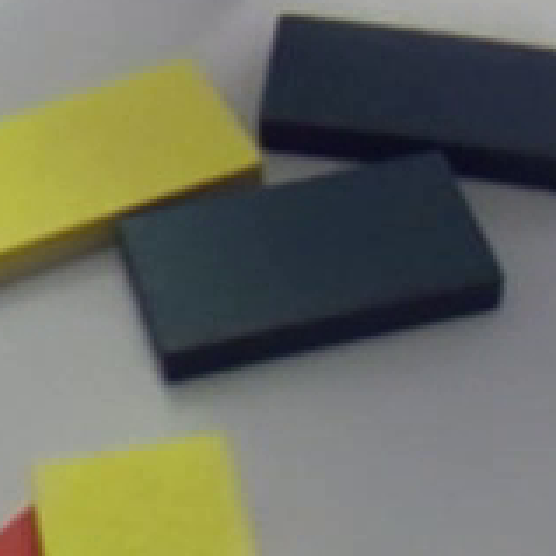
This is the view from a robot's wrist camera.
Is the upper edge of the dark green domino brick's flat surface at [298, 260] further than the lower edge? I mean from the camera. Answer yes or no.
Yes.
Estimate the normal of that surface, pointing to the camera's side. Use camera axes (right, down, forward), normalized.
(0.02, -0.64, -0.76)
